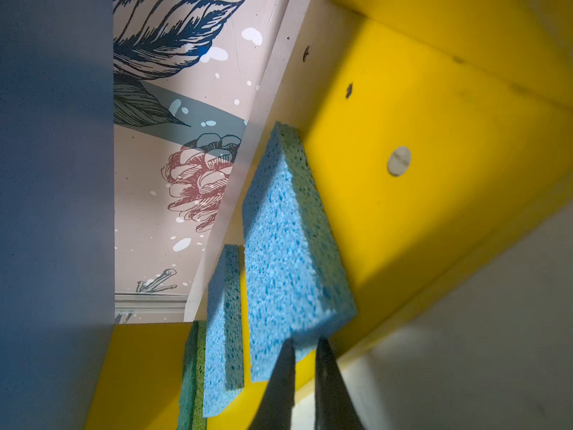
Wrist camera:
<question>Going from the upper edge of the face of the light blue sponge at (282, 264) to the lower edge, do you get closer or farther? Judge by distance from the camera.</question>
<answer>closer</answer>
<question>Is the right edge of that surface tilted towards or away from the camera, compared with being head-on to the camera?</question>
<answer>towards</answer>
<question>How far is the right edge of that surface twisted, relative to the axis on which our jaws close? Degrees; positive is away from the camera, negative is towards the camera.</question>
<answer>-57</answer>
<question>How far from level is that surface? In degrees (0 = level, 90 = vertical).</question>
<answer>3 deg</answer>
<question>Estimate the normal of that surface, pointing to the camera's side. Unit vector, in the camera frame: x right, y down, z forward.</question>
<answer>[-0.87, -0.18, -0.46]</answer>
